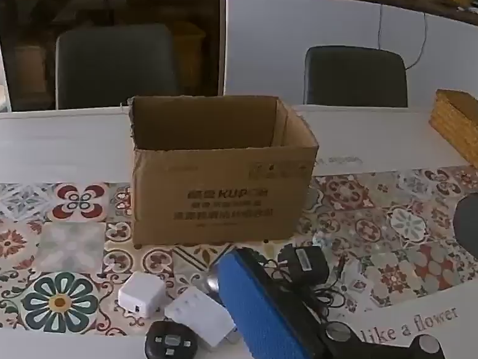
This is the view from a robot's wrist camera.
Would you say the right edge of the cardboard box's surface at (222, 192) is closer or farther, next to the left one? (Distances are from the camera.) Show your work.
Normal (right, down, forward): [0.22, 0.60, -0.77]
Result: Farther
